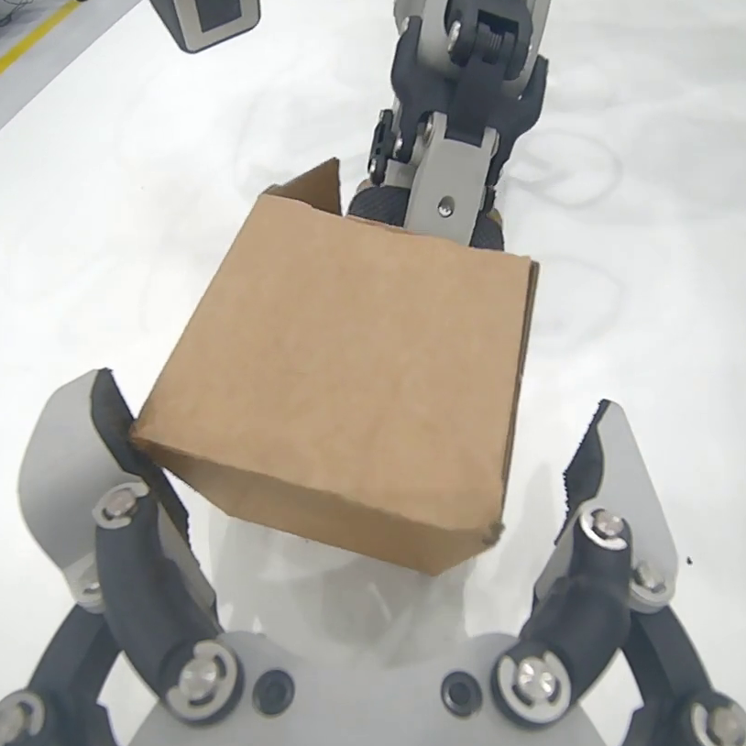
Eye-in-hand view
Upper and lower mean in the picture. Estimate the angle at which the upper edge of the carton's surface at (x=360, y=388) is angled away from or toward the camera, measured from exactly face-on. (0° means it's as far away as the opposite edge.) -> 29 deg away
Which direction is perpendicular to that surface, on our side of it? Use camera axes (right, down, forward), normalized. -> x=0.01, y=-0.51, z=-0.86
